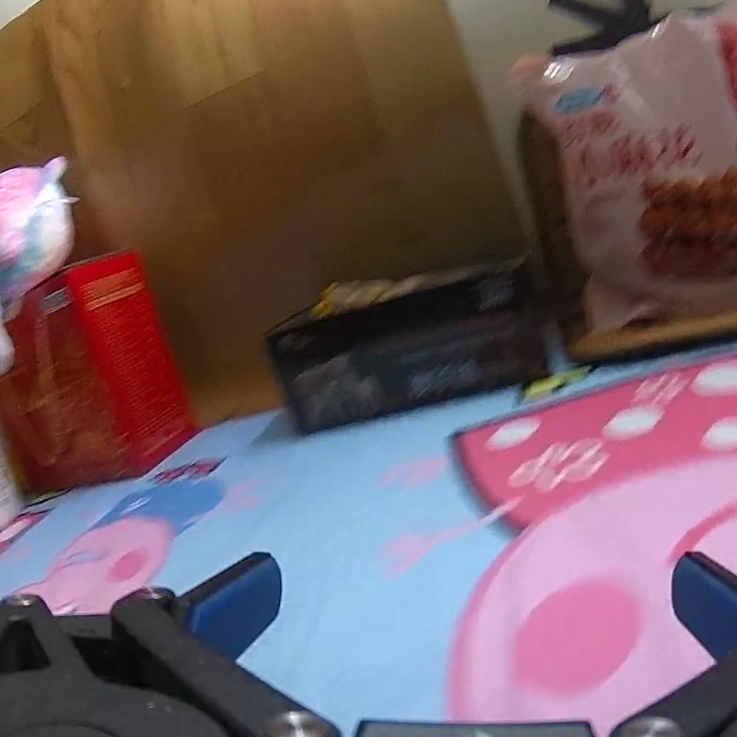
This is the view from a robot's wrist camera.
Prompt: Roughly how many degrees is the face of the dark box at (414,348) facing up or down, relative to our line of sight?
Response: 12 degrees down

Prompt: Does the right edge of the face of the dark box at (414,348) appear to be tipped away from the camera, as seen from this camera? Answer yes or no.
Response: no

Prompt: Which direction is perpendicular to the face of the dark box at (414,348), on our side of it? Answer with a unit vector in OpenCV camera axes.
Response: [-0.26, 0.24, -0.93]

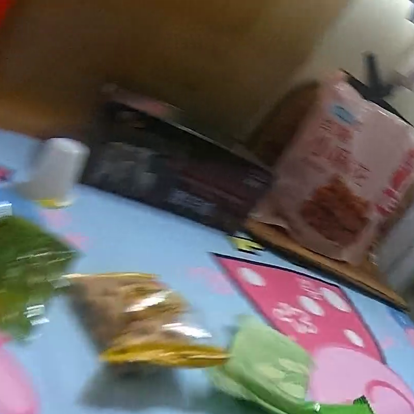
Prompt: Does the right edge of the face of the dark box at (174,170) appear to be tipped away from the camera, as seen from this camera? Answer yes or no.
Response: yes

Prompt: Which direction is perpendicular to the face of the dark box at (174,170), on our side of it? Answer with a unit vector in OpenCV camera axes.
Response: [0.31, 0.41, -0.86]

